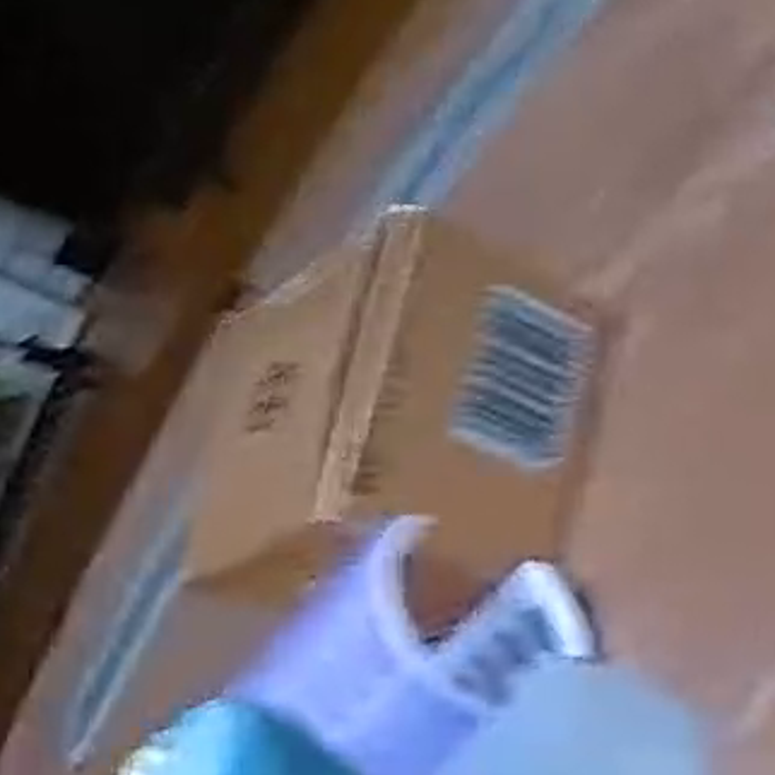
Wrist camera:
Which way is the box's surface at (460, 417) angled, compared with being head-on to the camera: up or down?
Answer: Up
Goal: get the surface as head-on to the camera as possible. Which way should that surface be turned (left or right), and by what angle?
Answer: Turn it left by 33 degrees
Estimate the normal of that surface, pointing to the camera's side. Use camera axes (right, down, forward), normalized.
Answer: x=0.49, y=-0.24, z=-0.84
